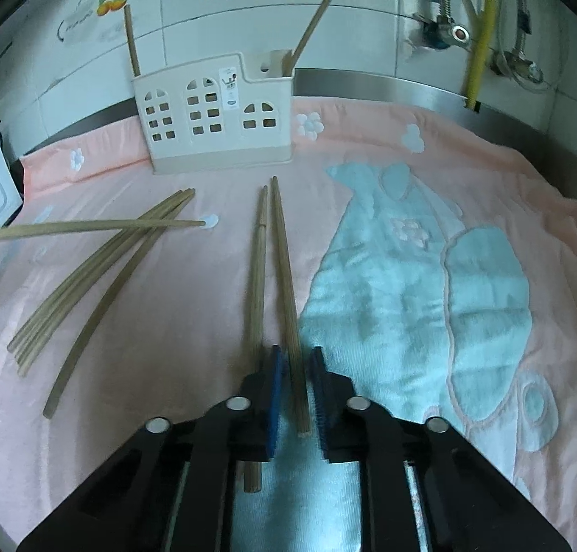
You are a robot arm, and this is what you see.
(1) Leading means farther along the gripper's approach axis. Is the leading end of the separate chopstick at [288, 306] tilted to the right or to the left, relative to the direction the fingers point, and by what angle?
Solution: 7° left
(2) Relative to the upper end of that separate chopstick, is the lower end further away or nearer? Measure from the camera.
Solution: nearer
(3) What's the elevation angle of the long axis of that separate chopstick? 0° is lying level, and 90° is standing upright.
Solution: 1°
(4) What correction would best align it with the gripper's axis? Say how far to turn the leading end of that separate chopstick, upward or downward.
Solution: turn it 36° down
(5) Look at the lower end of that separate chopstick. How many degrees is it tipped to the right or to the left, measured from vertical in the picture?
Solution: 7° right
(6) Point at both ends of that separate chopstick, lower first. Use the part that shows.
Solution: [304, 436] and [274, 176]
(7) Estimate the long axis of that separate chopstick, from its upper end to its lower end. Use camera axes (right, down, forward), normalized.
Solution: (0.09, 0.73, -0.67)
